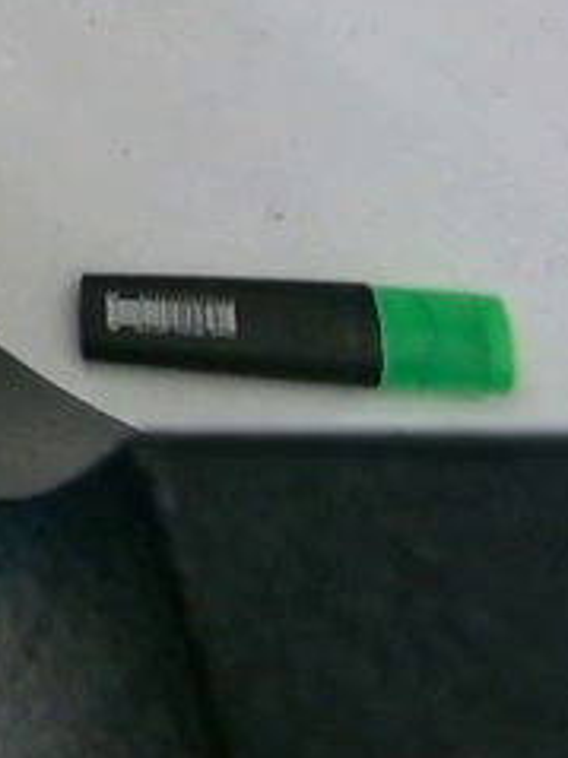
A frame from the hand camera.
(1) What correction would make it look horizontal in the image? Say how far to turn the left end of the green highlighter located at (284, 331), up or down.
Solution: turn it 5° down
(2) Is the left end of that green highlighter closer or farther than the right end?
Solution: closer
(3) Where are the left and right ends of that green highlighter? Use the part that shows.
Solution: (80, 315) and (515, 349)
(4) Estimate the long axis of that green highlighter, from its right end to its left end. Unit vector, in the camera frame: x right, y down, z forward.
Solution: (-0.97, -0.04, -0.24)
